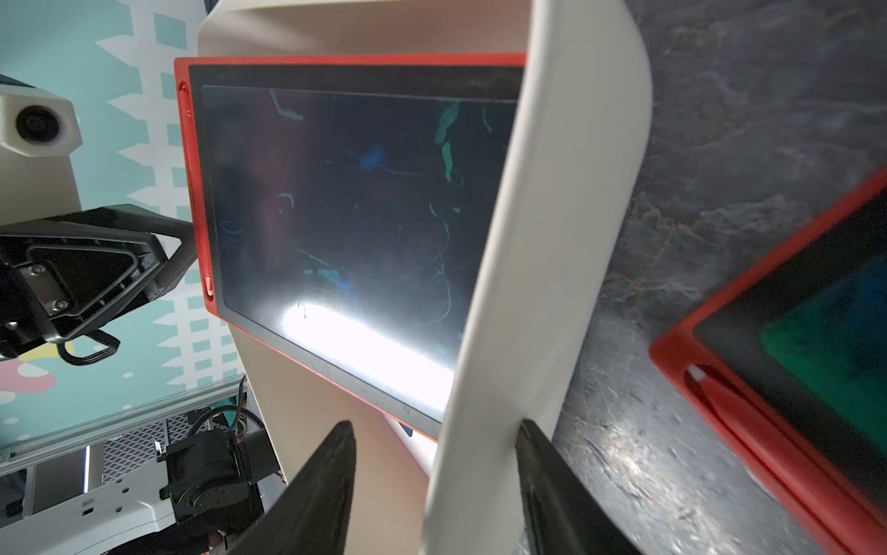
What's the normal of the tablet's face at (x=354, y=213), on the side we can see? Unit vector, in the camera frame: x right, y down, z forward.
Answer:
(-0.47, 0.19, -0.86)
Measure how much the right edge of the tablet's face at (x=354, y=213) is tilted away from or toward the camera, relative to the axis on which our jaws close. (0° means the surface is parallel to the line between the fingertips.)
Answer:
29° toward
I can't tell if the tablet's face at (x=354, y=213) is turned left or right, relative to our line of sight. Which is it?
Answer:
Left
